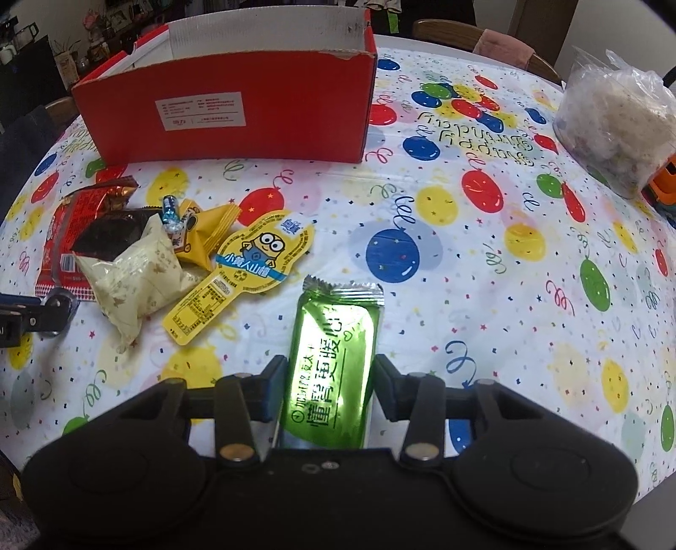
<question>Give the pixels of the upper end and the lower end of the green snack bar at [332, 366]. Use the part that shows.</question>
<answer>[343, 279] and [320, 453]</answer>
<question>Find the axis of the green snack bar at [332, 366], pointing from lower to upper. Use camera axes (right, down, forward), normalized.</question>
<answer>[0.12, -0.87, 0.47]</answer>
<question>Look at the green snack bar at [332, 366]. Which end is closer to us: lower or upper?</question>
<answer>Lower.</answer>
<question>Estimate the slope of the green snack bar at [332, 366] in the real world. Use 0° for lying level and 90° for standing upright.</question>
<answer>3 degrees.</answer>
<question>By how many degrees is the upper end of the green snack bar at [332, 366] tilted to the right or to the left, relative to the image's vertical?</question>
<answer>Right by 8 degrees.</answer>
